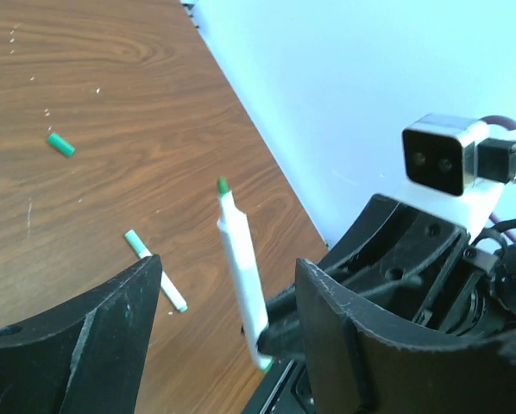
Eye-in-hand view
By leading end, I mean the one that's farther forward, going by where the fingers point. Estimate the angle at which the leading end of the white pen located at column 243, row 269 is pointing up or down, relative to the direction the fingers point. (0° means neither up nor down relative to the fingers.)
up by 66°
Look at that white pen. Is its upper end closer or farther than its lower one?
closer
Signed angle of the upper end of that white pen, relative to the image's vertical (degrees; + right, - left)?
-13
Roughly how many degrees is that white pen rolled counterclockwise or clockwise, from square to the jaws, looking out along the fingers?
counterclockwise by 12°
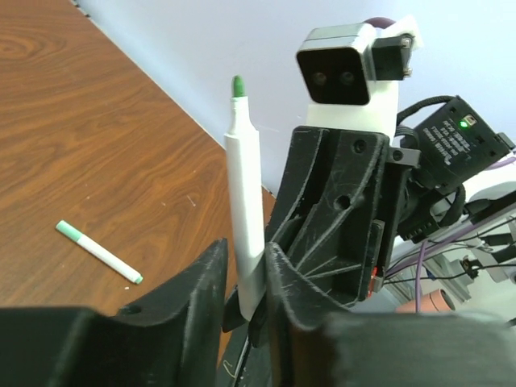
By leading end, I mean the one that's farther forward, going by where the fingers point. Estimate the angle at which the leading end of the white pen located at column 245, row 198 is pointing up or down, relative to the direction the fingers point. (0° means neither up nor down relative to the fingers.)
up by 62°
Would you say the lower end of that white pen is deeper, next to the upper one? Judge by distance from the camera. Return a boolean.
true
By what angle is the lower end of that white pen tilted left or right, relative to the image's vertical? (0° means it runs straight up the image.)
right by 3°
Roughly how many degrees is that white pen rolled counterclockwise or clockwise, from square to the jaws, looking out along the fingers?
counterclockwise by 3°
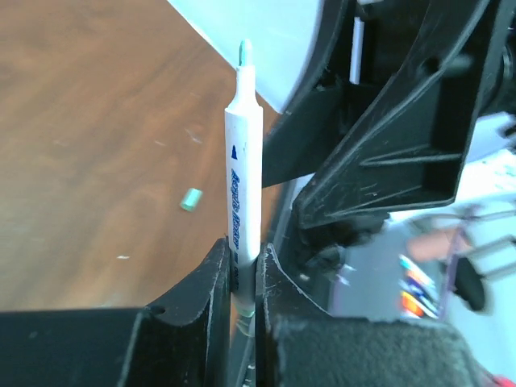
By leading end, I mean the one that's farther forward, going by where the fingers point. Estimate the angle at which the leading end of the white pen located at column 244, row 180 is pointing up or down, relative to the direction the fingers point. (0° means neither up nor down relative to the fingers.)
up by 68°
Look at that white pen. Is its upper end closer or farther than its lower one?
closer
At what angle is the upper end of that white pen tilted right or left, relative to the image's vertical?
0°
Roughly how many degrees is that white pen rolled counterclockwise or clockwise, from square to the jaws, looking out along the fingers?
clockwise by 1°
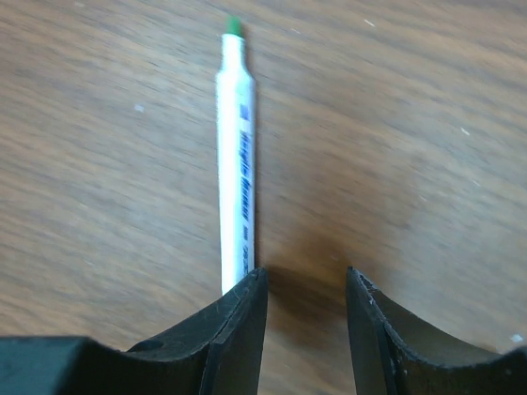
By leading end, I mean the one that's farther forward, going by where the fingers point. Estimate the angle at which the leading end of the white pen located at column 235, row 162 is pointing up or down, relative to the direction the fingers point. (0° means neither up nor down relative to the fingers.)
up by 50°
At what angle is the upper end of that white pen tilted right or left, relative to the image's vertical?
0°
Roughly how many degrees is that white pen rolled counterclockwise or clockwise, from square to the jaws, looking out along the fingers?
clockwise by 3°
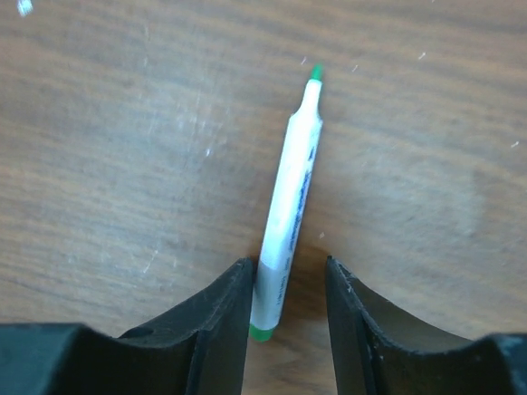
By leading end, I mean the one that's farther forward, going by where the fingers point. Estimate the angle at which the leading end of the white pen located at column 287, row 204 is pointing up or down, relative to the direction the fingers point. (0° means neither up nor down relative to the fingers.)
up by 49°
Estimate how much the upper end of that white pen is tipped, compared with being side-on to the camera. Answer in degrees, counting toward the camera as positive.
8
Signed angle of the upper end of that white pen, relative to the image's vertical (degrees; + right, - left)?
12
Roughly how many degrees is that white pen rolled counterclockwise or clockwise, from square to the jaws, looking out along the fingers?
clockwise by 15°
